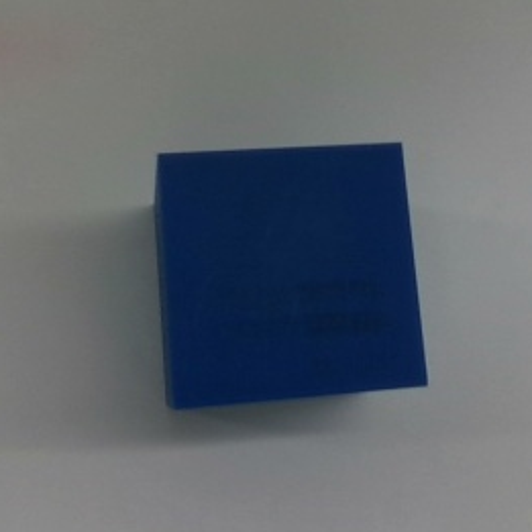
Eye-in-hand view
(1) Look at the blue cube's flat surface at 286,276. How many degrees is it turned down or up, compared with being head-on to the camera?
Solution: 4 degrees up
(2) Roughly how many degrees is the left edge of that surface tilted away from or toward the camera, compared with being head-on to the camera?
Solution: 7 degrees toward the camera
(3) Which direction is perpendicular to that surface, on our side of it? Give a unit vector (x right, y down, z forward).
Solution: (0.10, -0.08, -0.99)
